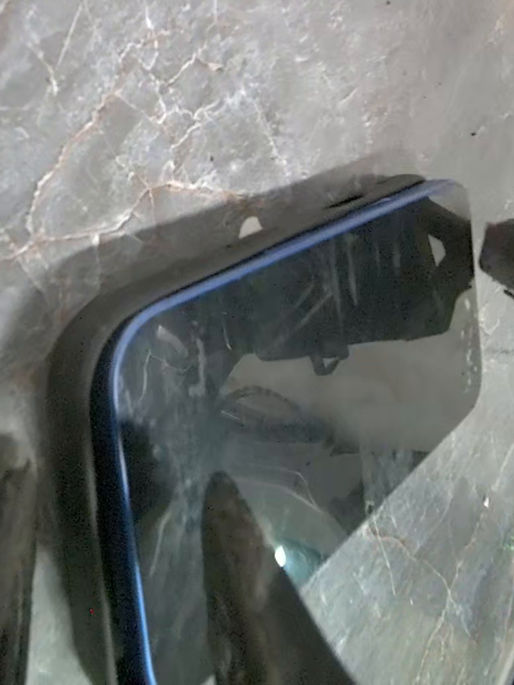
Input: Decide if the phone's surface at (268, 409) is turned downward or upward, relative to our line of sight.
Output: down
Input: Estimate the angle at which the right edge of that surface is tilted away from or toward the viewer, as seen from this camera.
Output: 57 deg away
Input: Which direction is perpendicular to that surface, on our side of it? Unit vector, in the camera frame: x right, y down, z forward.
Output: x=0.80, y=0.22, z=-0.56
